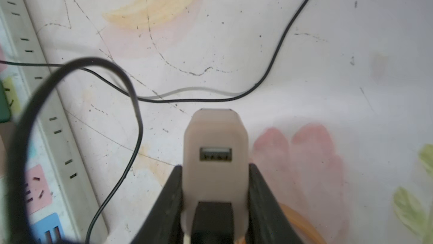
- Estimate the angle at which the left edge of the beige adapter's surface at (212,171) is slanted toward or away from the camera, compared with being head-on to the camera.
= away from the camera by 3°
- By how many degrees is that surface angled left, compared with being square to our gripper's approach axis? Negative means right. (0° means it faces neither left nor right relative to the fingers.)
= 3
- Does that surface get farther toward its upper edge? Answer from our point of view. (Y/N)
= N
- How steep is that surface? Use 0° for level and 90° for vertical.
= 7°
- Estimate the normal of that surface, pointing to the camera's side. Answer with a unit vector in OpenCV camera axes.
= (-0.03, 0.16, -0.99)
